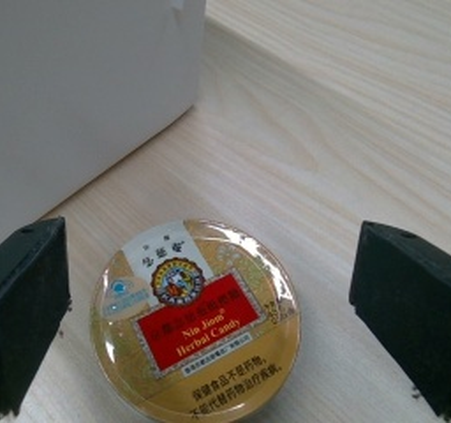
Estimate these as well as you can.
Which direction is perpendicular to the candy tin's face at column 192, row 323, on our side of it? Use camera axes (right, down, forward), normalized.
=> (0.07, -0.52, -0.85)
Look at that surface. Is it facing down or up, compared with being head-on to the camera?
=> Up.
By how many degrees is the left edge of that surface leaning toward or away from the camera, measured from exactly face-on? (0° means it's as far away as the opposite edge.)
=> 0°.
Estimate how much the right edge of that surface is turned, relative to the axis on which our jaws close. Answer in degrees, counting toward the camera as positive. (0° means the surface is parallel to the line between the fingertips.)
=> 3
